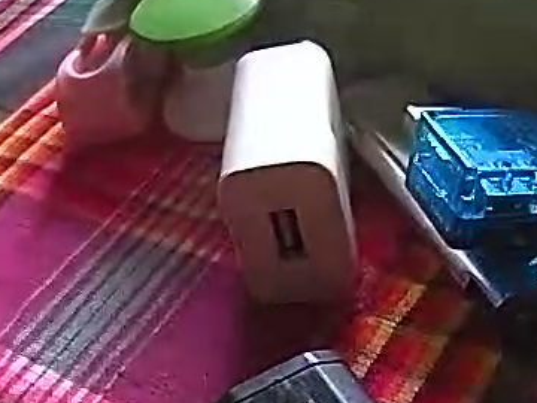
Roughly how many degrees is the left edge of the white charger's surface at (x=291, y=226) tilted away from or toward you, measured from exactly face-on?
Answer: 3° away
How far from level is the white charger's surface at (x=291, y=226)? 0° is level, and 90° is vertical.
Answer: 89°
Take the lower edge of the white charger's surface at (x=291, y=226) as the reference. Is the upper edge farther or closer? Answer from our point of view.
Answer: closer
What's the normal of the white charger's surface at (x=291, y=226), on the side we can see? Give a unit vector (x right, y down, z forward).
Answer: [-0.06, 0.64, -0.76]
